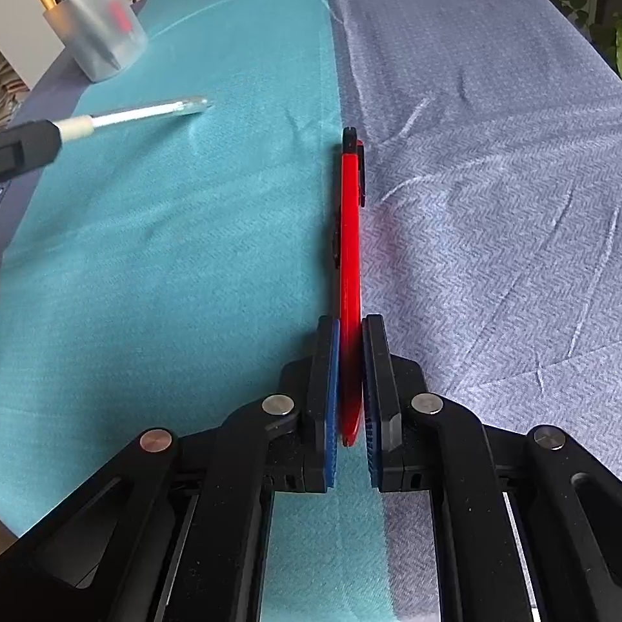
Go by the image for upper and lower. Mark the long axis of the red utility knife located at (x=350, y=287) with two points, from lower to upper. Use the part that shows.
(x=350, y=446) and (x=350, y=127)
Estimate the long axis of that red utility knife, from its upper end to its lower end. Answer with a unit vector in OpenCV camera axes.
[-0.05, 0.92, -0.40]
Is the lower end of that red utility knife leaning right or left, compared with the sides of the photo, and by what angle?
0 degrees
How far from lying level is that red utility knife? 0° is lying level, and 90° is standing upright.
3 degrees
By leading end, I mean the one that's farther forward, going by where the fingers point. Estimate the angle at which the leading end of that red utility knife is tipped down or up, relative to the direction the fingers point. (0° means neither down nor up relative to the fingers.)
Up by 39 degrees
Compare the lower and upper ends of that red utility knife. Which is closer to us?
Lower
